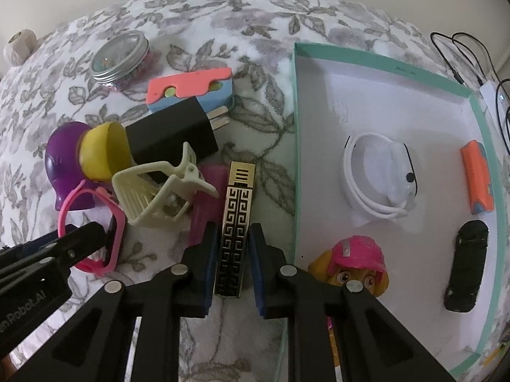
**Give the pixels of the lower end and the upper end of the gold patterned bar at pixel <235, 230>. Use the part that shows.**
<226, 297> and <243, 162>

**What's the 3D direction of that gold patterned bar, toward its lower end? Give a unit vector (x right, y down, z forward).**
x=-0.10, y=0.98, z=-0.15

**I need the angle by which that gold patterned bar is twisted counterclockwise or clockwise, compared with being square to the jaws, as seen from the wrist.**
8° clockwise

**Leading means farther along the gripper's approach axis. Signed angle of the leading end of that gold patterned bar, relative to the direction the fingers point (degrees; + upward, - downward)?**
62

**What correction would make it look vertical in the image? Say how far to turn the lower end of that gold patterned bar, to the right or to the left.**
turn it 7° to the right

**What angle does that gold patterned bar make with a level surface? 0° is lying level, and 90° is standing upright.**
5°

